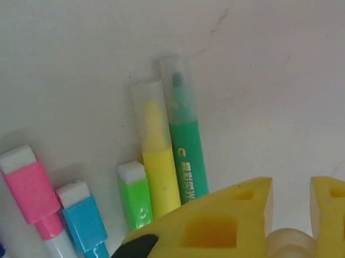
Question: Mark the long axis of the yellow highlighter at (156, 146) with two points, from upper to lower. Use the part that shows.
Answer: (145, 81) and (168, 214)

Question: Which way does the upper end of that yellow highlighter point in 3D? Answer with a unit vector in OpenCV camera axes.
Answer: [-0.19, -0.98, -0.11]

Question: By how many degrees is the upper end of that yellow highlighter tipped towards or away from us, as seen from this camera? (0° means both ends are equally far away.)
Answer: towards by 9 degrees

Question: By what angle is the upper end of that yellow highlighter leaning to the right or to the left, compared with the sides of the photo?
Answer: left by 10 degrees

